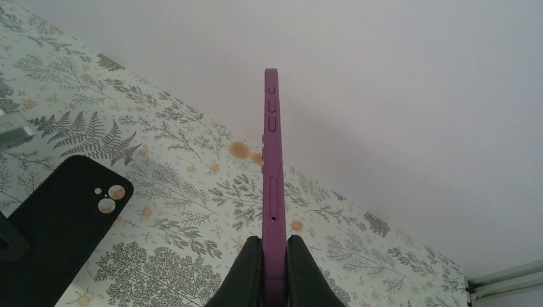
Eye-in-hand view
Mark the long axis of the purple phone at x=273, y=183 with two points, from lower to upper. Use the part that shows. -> x=276, y=306 and x=271, y=68
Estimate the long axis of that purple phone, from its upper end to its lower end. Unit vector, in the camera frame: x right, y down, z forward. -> x=0.01, y=0.69, z=-0.72
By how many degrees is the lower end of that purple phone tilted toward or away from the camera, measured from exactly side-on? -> 49° toward the camera
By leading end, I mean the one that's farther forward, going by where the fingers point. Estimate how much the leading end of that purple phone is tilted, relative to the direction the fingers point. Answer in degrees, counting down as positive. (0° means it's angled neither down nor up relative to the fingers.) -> -19
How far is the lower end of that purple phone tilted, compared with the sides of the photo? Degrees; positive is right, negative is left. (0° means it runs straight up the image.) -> 1
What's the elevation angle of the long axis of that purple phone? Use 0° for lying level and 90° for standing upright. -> 6°
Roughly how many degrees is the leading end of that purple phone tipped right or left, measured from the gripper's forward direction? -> 2° left
